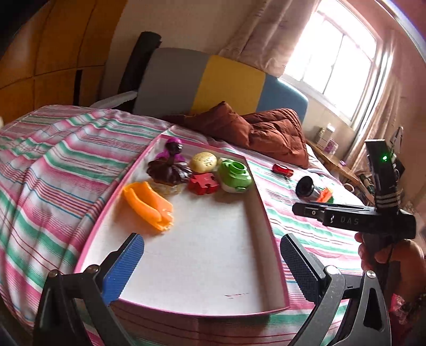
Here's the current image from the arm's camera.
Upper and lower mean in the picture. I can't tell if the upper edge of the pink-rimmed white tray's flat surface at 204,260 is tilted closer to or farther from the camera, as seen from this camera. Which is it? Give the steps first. Normal (right, down, forward): [0.29, -0.81, -0.51]
Result: Farther.
